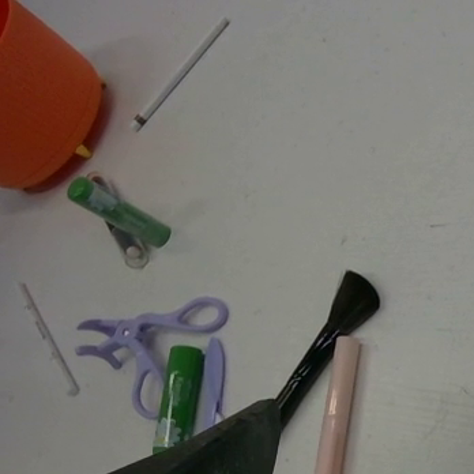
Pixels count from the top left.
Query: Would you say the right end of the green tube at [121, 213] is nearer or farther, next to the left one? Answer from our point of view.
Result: farther
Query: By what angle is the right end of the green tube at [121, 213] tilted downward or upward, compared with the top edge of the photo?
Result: 30 degrees downward
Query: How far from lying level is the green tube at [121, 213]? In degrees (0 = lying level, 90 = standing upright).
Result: 89 degrees
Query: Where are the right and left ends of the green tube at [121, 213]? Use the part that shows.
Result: [167, 241] and [70, 184]
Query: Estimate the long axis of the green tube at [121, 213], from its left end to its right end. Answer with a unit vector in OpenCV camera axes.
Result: (0.64, 0.46, 0.61)
